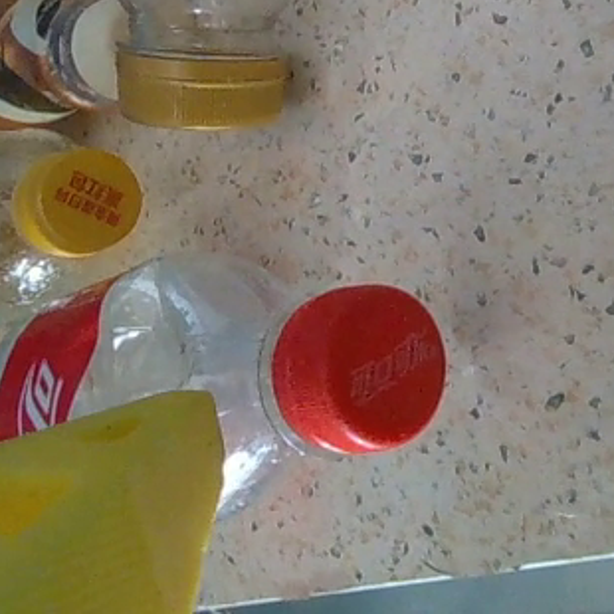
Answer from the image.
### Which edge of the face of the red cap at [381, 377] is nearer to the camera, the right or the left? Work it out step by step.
Normal (right, down, forward): [0.40, -0.13, -0.91]
Result: left

